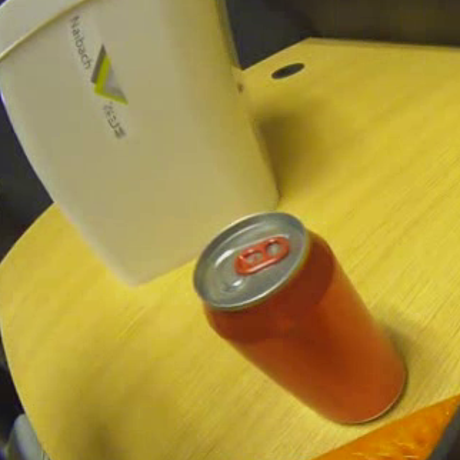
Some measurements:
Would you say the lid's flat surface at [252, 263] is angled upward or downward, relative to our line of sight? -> Upward
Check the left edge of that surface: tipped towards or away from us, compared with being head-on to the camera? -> Away from us
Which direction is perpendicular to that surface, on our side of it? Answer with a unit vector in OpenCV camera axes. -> x=-0.42, y=-0.69, z=-0.58
